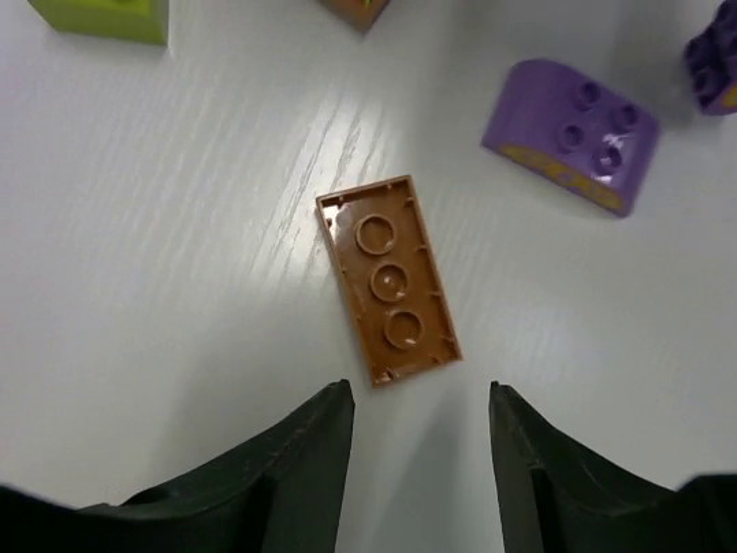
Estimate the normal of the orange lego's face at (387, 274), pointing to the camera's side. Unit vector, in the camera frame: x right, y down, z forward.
(0.05, -0.04, -1.00)
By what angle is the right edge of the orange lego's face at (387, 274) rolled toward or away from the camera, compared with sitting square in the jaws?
away from the camera by 11°
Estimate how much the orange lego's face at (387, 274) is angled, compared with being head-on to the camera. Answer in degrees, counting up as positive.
2
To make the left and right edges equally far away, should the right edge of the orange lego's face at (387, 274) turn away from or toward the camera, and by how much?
turn it toward the camera by 5°
